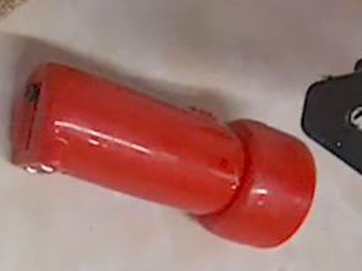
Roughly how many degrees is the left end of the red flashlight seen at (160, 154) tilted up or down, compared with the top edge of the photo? Up by 19°
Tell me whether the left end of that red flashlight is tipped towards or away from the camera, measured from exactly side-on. Towards
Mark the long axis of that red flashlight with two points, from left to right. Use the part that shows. (17, 104) and (309, 207)
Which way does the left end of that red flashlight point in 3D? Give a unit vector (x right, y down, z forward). (-0.79, -0.28, -0.54)
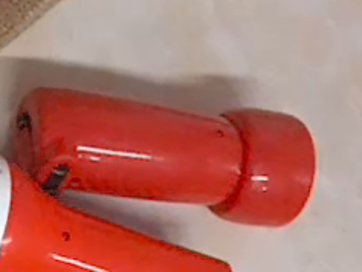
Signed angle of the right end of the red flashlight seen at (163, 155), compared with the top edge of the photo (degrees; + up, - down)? -10
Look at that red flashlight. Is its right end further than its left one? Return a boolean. True
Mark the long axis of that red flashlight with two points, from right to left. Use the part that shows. (314, 180) and (14, 129)
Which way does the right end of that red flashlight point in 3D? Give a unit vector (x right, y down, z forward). (0.85, 0.15, 0.50)
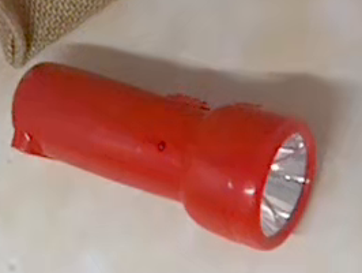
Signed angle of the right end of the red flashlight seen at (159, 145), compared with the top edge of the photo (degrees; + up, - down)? -20
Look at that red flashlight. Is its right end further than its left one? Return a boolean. False
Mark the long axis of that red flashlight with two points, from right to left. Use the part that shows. (307, 199) and (16, 93)
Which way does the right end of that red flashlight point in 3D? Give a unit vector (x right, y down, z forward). (0.80, 0.27, -0.53)
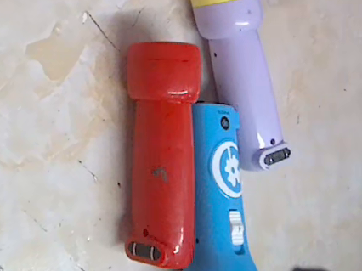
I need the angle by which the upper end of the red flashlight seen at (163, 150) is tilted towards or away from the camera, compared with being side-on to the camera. Towards by 3°
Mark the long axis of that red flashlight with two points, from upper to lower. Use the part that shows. (163, 42) and (163, 268)
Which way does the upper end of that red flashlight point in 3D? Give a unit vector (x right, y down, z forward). (0.02, -1.00, -0.03)
